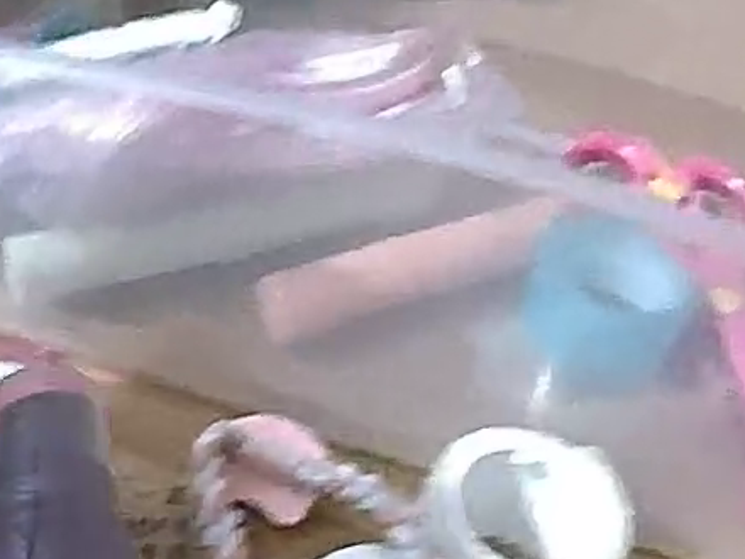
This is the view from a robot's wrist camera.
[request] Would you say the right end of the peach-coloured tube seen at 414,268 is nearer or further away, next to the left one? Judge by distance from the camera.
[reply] nearer
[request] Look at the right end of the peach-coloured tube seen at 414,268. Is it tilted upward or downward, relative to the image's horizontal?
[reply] up
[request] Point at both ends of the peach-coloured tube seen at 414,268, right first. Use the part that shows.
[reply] 567,218 and 259,318
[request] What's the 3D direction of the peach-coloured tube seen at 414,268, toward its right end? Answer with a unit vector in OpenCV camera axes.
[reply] (0.80, -0.26, -0.53)
